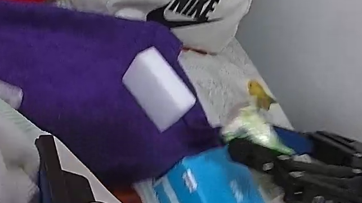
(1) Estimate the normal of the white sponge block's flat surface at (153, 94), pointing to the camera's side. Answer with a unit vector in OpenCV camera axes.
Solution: x=-0.51, y=0.28, z=-0.82
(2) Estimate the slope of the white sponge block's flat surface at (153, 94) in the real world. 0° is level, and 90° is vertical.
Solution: 88 deg
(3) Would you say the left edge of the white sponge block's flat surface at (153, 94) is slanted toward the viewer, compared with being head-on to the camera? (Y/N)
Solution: N
